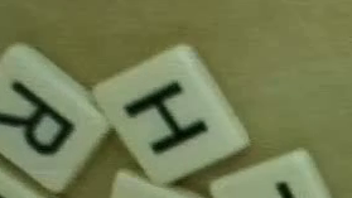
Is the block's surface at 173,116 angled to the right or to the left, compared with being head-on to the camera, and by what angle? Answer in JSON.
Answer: {"direction": "left", "degrees": 26}
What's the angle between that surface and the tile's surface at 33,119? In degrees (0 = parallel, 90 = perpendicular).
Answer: 2°
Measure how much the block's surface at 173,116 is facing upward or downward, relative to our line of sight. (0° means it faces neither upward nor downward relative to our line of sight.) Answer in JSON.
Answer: {"direction": "down", "degrees": 15}
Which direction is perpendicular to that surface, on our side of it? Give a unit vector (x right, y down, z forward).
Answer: [-0.43, 0.21, -0.88]
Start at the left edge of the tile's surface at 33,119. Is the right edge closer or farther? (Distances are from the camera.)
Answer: closer
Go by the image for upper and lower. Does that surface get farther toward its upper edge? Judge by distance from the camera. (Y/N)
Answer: N
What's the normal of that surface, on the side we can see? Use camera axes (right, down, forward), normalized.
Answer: [-0.44, 0.24, -0.86]
